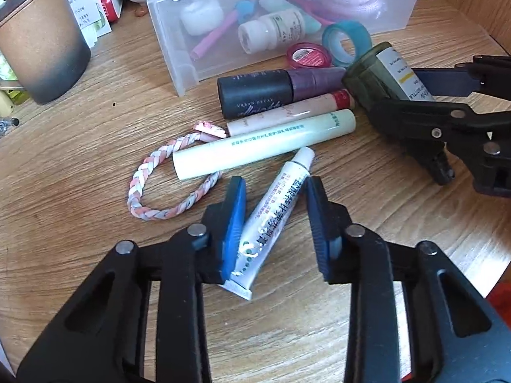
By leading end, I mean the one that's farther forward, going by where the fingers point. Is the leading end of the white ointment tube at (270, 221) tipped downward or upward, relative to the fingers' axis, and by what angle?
38° upward.
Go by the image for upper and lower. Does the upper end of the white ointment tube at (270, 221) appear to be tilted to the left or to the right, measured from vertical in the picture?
To the right.
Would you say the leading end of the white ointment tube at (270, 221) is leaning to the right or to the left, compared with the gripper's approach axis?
To the right.
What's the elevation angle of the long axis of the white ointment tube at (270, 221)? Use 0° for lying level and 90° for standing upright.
0°.
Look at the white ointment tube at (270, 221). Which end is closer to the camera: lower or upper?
The lower end.
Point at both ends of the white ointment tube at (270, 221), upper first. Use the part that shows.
(305, 146) and (232, 293)
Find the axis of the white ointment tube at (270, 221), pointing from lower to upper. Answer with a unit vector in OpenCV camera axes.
(0.45, -0.85, 0.29)
